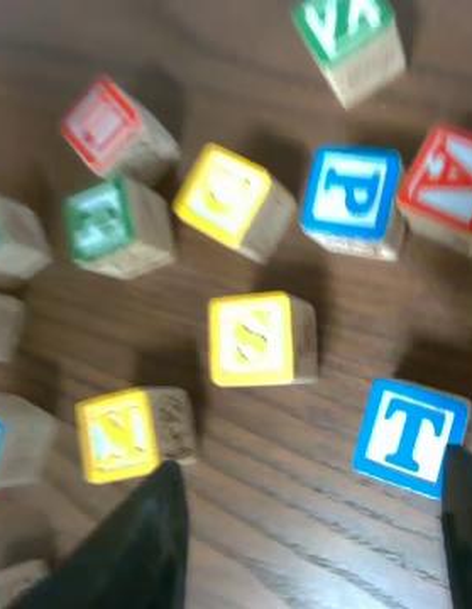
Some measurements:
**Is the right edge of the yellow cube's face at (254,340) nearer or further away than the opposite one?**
nearer

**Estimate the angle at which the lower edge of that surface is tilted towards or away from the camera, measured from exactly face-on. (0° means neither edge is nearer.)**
towards the camera by 3 degrees

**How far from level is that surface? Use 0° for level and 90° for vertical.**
2 degrees

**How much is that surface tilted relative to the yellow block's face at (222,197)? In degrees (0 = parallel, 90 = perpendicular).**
1 degree

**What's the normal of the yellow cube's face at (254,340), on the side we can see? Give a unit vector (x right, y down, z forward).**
x=-0.43, y=-0.10, z=-0.90

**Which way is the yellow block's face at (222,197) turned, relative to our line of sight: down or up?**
up

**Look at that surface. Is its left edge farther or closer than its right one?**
farther

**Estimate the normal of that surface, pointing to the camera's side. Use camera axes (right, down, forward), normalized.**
x=-0.43, y=-0.13, z=-0.89

